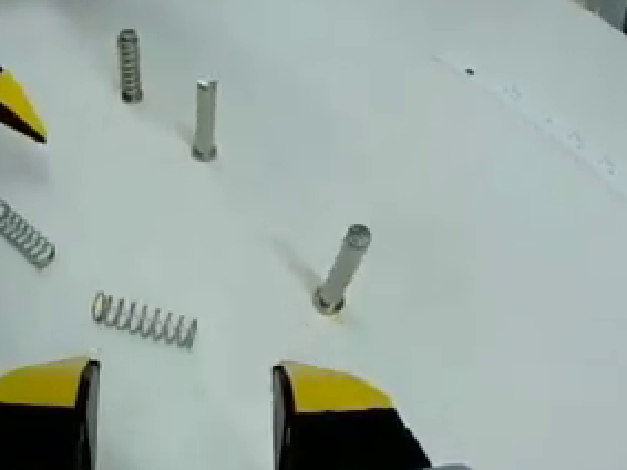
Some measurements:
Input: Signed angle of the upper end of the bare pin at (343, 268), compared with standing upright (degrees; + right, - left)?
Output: 0
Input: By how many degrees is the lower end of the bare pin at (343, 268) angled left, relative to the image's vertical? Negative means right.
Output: 25
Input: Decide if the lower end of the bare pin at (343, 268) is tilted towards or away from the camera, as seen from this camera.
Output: Away.
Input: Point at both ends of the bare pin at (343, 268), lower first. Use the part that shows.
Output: (322, 312) and (363, 224)
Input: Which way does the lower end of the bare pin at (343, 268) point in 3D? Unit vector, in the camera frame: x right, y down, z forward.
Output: x=-0.21, y=0.62, z=0.75
